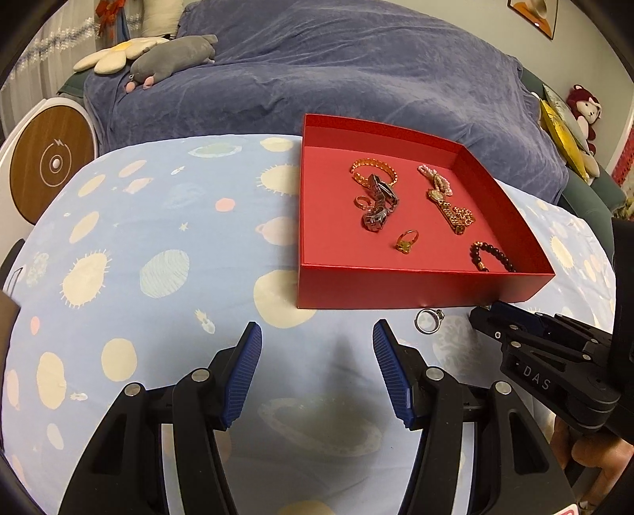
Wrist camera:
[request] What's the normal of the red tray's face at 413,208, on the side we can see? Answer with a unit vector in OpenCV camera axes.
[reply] (0.10, -0.61, -0.79)
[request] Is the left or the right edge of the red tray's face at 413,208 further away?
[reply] right
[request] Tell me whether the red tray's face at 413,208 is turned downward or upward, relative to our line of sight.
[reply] up
